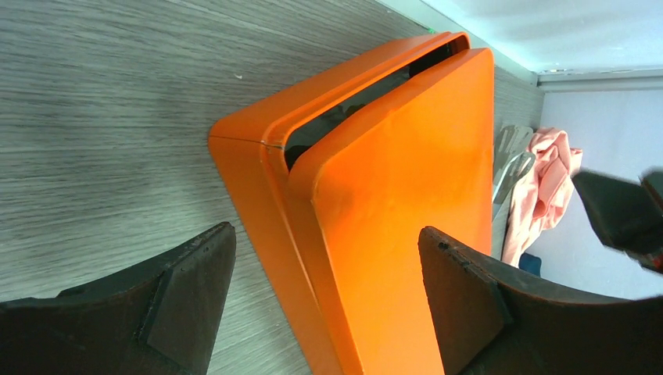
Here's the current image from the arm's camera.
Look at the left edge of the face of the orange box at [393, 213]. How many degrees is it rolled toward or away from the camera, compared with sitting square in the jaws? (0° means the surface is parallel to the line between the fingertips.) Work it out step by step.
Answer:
Normal (right, down, forward): x=0.74, y=0.18, z=-0.65
Line between the fingertips: x=1.00, y=0.00, z=0.00
Result: 47 deg toward
